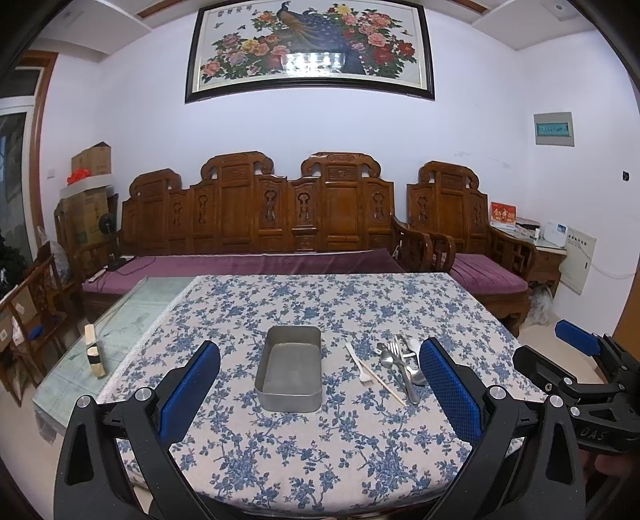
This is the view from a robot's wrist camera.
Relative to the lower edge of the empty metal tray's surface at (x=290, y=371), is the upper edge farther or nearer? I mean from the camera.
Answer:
farther
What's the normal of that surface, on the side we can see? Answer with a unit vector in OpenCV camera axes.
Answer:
(0.00, -0.93, -0.36)
